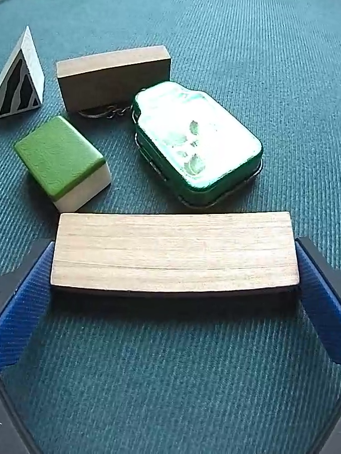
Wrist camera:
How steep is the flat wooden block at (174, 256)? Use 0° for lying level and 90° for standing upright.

0 deg

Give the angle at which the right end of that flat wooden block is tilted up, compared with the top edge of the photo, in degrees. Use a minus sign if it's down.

-1

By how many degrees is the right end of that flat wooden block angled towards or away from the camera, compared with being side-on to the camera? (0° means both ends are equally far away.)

2 deg towards the camera

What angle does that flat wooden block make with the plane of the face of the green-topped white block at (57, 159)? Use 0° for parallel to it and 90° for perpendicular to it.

1 deg

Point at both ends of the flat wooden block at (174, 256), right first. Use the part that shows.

(298, 253) and (51, 247)

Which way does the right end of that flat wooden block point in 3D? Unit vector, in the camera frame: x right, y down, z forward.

(1.00, 0.02, -0.05)

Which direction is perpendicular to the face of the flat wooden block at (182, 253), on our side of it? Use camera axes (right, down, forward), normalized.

(-0.03, -0.39, -0.92)

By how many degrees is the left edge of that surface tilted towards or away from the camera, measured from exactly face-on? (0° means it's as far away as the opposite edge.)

0 deg

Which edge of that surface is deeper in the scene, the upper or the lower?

The upper edge

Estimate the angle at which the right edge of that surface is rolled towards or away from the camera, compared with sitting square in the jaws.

1 deg towards the camera

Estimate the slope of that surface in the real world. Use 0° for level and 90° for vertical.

1 deg

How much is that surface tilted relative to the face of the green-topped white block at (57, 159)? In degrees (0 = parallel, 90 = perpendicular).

1 deg

